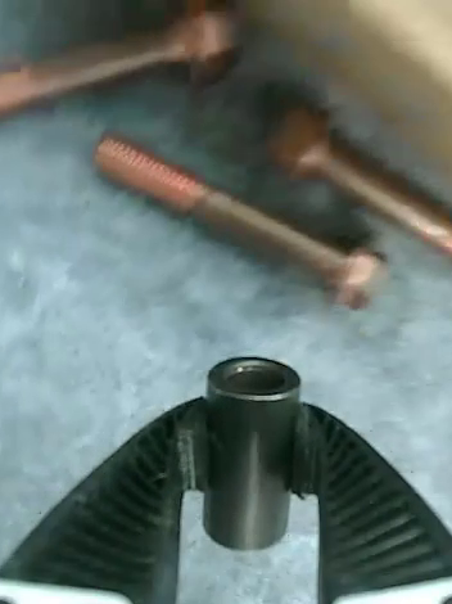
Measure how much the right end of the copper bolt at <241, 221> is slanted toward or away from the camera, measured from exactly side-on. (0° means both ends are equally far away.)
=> Toward the camera by 7°
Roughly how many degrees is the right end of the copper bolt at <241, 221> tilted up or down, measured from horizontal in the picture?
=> Down by 26°
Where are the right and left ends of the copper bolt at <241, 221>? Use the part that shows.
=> <376, 286> and <96, 150>
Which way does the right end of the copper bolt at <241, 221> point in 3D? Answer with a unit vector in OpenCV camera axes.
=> x=0.90, y=0.44, z=-0.08
